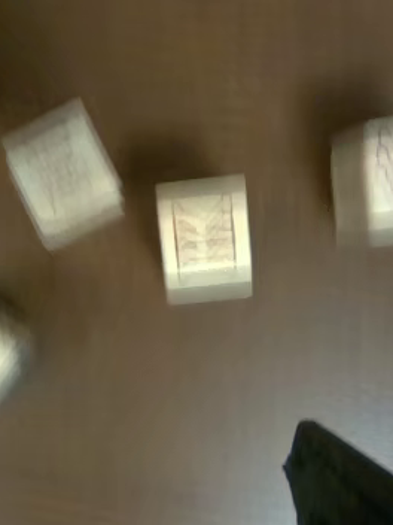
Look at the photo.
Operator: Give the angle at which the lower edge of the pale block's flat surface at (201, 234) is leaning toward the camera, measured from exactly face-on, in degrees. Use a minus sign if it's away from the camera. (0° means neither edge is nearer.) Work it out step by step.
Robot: Normal (right, down, forward): (0.10, 0.10, -0.99)
Result: -3
